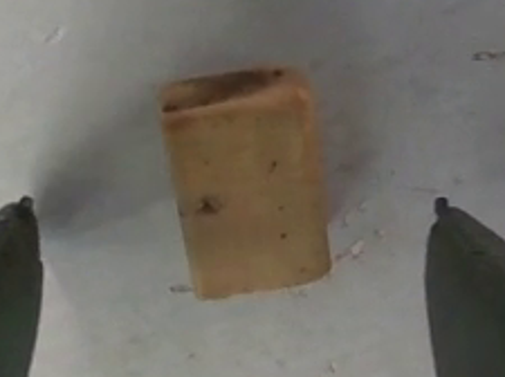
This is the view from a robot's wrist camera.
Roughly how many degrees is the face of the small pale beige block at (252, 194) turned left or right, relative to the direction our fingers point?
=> right by 4 degrees
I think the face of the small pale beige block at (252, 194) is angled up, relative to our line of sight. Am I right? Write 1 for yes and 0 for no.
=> 0
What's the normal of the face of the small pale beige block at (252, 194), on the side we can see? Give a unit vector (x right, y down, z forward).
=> [0.08, 0.44, -0.90]
